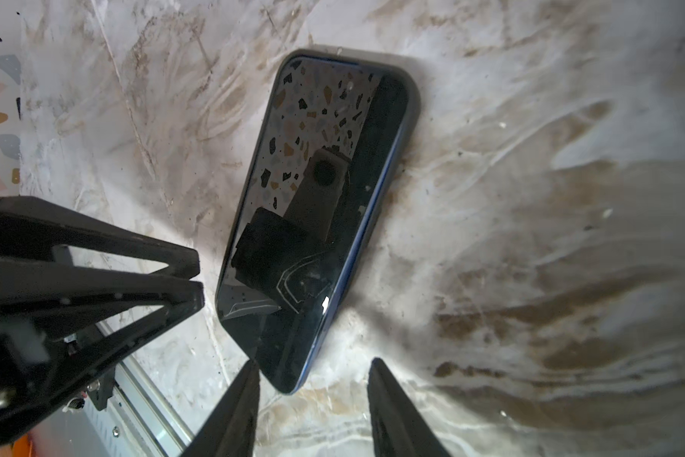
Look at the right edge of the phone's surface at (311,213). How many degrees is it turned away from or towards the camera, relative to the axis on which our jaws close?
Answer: 33° towards
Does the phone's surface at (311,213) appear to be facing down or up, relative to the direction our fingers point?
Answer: up
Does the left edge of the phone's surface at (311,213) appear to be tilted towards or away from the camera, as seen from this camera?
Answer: away
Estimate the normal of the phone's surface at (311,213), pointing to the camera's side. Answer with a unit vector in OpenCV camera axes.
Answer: x=-0.45, y=0.04, z=-0.89
